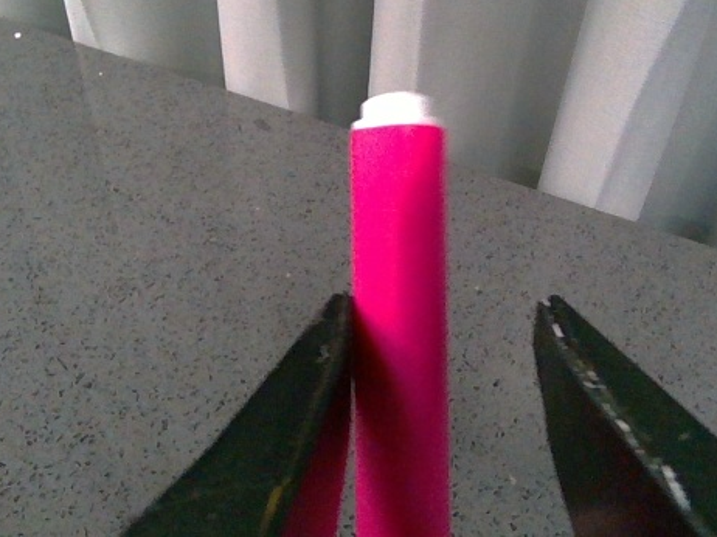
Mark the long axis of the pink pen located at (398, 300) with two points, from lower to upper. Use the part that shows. (403, 536) and (393, 93)
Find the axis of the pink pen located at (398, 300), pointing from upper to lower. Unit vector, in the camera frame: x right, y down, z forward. x=0.03, y=0.98, z=0.18
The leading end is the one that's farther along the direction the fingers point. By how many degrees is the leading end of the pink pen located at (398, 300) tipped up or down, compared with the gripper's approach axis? up by 62 deg
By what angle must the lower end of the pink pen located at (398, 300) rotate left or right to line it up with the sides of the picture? turn it left by 1 deg
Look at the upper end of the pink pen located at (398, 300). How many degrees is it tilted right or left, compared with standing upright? left by 10 deg
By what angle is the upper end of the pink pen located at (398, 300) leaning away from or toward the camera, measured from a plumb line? away by 35 deg
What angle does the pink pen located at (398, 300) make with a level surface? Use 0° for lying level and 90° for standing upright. 54 deg
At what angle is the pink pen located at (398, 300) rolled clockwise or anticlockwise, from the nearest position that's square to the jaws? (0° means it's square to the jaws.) anticlockwise by 3 deg
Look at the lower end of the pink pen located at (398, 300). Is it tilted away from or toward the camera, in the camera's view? away
